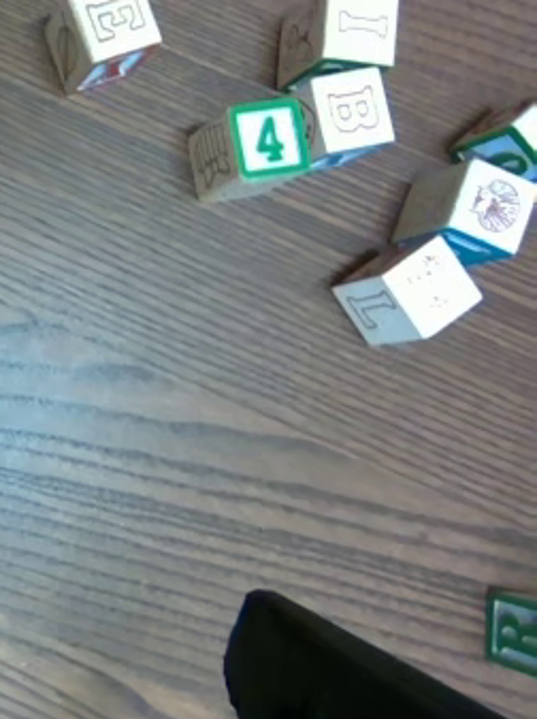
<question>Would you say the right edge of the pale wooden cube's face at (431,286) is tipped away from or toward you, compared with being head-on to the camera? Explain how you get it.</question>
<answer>Normal (right, down, forward): [0.53, -0.02, -0.85]
Result: Away</answer>
